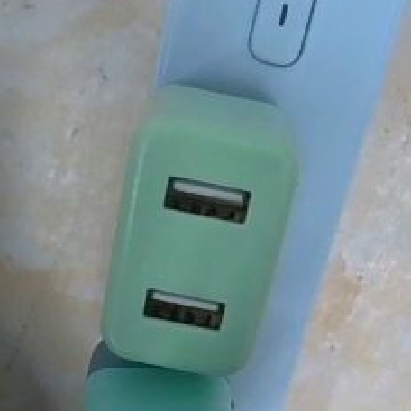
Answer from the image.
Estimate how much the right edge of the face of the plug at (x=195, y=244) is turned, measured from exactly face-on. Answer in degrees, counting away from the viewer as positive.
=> 2
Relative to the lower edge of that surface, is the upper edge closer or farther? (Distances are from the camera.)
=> Closer
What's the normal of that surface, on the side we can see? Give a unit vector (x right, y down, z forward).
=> x=0.04, y=0.19, z=-0.98
